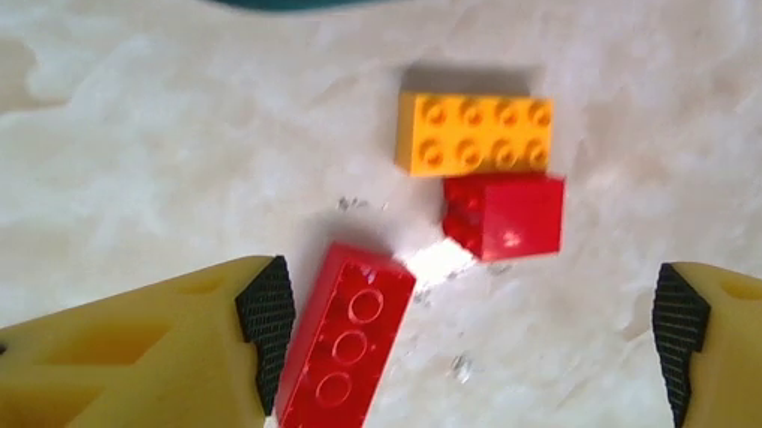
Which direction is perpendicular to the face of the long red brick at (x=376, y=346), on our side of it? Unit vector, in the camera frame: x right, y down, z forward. (0.27, 0.26, -0.93)
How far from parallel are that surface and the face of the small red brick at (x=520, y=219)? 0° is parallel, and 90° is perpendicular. 3 degrees
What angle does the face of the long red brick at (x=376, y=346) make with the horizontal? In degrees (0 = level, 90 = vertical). 3 degrees
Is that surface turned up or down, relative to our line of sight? down
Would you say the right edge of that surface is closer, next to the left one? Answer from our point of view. nope
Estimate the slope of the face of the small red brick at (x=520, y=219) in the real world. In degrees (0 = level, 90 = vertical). 1 degree
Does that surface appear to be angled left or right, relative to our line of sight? right
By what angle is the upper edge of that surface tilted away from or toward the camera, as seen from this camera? 18 degrees toward the camera
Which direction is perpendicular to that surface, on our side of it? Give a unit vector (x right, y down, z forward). (0.32, 0.26, -0.91)
